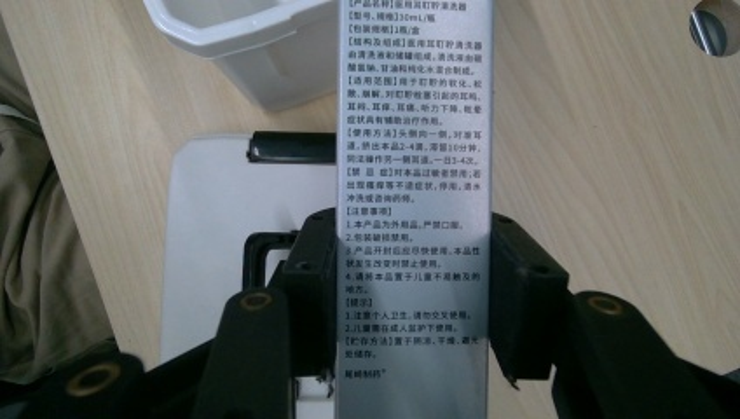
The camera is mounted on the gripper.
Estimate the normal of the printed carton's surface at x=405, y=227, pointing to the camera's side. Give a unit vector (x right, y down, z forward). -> [0.06, -0.03, -1.00]
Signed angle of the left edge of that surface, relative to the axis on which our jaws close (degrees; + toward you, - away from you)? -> 3
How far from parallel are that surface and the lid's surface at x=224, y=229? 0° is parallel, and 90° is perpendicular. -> 1 degree
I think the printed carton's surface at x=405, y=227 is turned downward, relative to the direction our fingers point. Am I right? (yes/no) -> no
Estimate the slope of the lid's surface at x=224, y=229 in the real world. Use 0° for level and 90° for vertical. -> 1 degree
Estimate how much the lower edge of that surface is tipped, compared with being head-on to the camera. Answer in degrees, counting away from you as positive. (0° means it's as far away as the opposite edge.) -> 0
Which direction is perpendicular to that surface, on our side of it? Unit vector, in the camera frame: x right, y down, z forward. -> [0.06, -0.04, -1.00]
